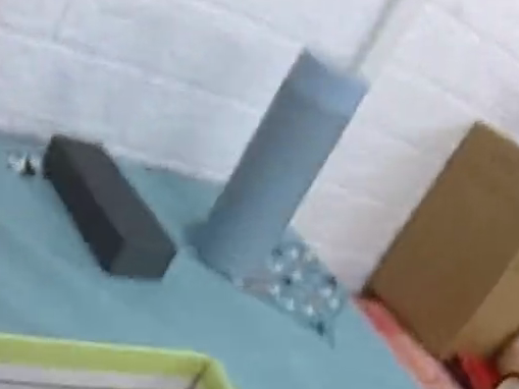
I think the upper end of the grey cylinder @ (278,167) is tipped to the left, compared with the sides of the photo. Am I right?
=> Nope
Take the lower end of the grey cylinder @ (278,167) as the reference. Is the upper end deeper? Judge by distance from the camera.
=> Nope
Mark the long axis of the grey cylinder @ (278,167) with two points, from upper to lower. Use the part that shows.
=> (337,63) and (219,271)
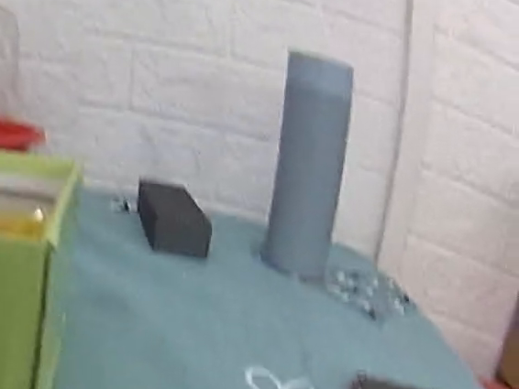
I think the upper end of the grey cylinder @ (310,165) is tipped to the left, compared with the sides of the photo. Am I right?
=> Nope
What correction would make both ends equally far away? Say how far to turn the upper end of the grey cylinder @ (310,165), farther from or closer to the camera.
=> Turn it farther from the camera by 5°
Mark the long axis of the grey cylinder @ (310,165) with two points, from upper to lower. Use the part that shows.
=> (321,56) and (290,274)
